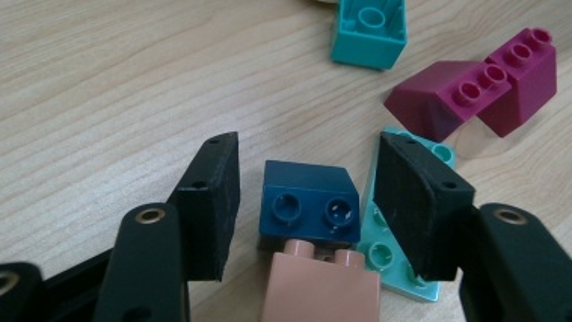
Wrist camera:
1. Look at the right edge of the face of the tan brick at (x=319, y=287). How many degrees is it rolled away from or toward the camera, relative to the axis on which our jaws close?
Away by 5°
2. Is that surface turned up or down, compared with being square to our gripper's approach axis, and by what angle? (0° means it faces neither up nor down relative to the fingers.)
Up by 45°
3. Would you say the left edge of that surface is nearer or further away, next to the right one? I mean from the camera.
Nearer
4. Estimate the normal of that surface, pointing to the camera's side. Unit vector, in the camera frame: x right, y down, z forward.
(0.11, -0.39, -0.91)
